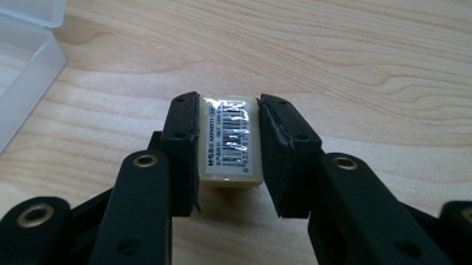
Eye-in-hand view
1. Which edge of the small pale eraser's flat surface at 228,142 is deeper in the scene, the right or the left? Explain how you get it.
Normal (right, down, forward): (0.17, -0.45, -0.88)
Result: The right edge.
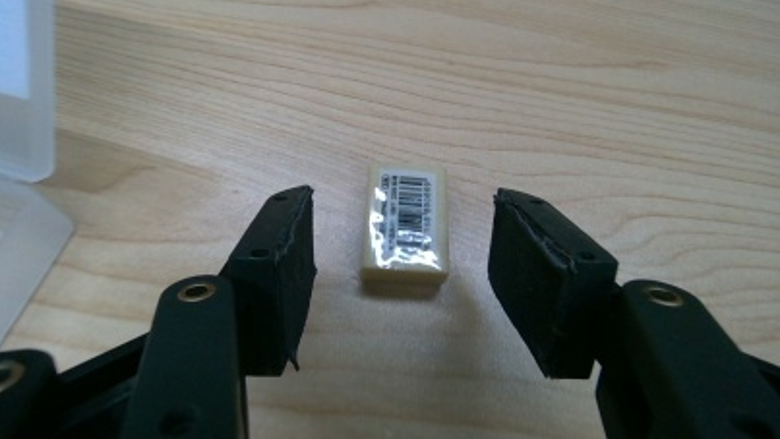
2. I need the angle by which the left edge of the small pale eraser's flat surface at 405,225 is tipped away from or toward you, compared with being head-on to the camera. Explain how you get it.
Normal (right, down, forward): (0.06, -0.38, -0.92)
Result: 6° toward me.
